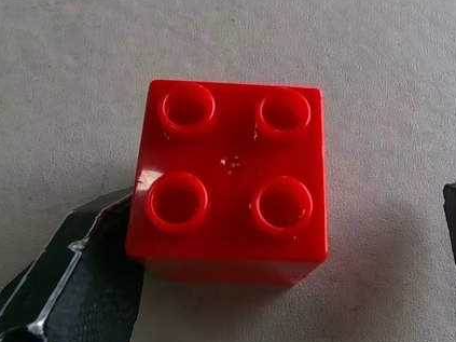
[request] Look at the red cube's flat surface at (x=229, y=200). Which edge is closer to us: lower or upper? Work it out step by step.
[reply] Normal (right, down, forward): x=-0.04, y=-0.30, z=-0.95
Result: lower
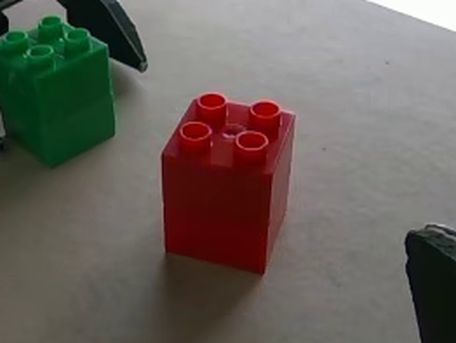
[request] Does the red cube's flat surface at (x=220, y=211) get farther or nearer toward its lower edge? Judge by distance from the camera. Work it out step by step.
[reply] Normal (right, down, forward): x=-0.28, y=0.62, z=-0.73
Result: farther
